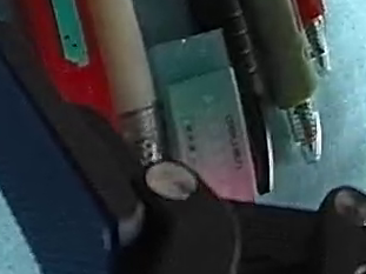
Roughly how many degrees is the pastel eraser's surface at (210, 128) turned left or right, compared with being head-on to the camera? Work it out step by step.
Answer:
Normal (right, down, forward): [0.59, -0.18, -0.79]
Result: Right by 39°
